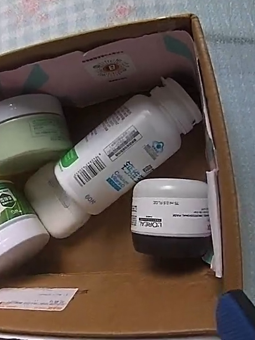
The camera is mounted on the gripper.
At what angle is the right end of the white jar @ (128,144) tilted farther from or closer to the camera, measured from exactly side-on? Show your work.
Ends: right (188,94); left (68,195)
Axis, left to right (right, down, forward): [0.77, -0.64, -0.06]
Result: closer by 1°
